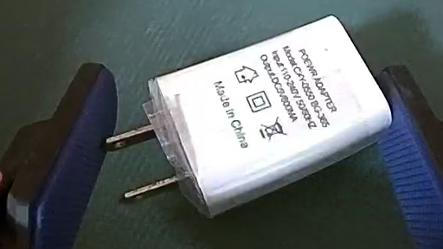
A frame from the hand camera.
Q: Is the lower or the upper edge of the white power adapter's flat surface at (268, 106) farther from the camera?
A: Upper
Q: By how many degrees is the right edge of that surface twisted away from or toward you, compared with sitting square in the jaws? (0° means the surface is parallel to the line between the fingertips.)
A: 0 deg
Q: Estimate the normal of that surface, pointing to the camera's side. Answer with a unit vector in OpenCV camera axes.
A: (-0.04, -0.33, -0.94)
